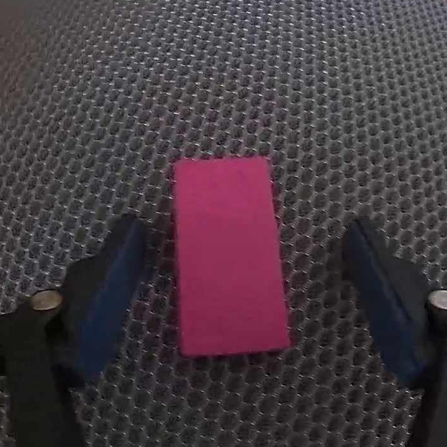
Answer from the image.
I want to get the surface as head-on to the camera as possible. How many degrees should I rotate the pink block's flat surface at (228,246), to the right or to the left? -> turn it left by 4 degrees
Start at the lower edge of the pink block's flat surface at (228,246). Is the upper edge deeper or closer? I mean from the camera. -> deeper
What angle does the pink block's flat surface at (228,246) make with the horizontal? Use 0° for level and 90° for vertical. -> 4 degrees
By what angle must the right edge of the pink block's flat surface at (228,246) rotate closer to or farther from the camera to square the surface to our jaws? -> turn it closer to the camera by 6 degrees
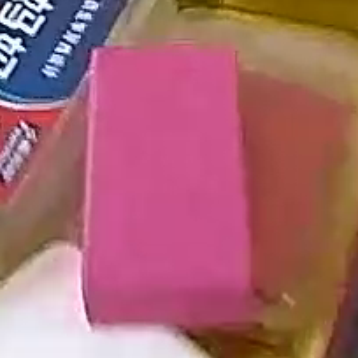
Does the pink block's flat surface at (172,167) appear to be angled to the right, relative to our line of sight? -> no
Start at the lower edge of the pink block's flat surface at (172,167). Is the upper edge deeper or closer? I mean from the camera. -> deeper
